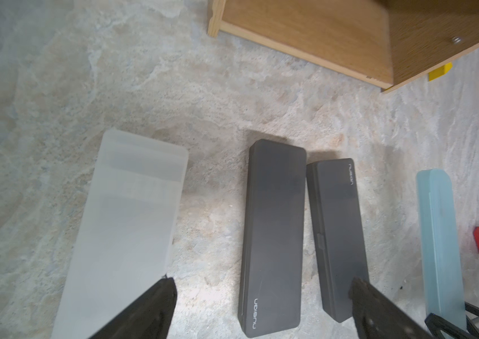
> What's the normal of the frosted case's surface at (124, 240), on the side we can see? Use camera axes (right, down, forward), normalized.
(0.30, -0.06, -0.95)
